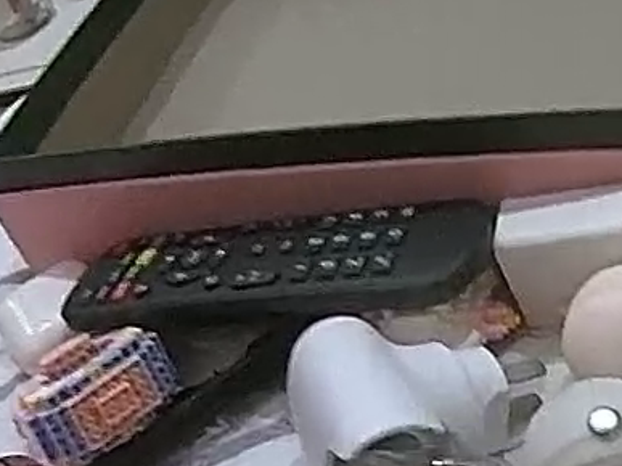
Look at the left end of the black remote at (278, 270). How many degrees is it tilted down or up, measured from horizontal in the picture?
7° down
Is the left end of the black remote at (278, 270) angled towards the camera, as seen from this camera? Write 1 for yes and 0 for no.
0
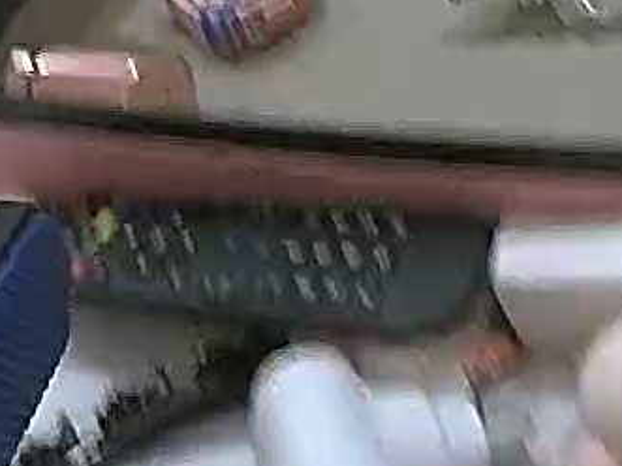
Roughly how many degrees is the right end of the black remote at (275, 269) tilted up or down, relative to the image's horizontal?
5° down
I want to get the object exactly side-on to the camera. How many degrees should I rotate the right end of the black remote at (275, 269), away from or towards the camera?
turn it 31° away from the camera
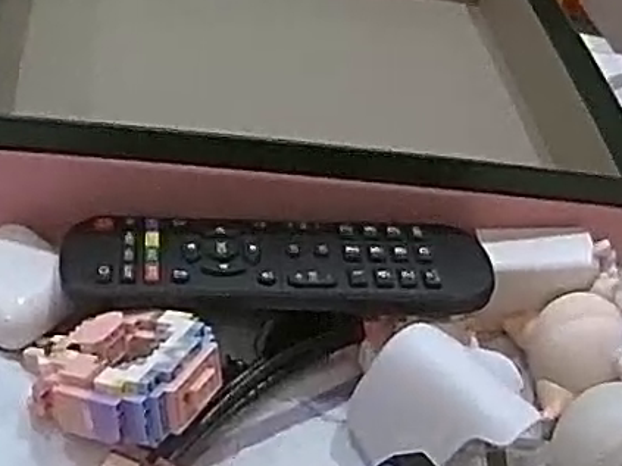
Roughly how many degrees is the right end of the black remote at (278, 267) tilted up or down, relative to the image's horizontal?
2° down
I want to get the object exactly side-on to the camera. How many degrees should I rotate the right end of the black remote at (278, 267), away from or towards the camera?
turn it 9° towards the camera
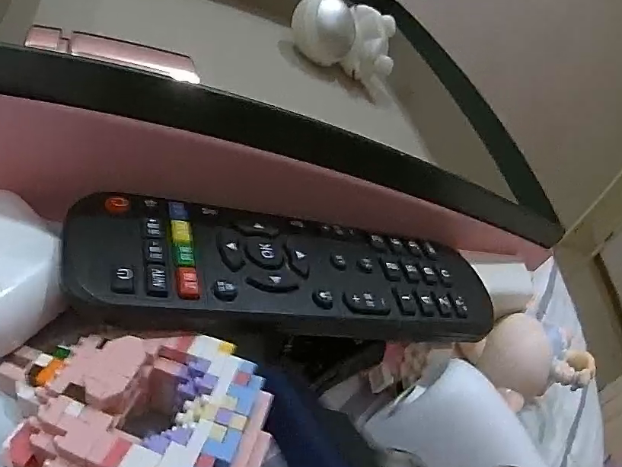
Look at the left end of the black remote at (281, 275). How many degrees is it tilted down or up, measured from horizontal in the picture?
8° up
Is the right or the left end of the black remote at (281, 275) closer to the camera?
the left end
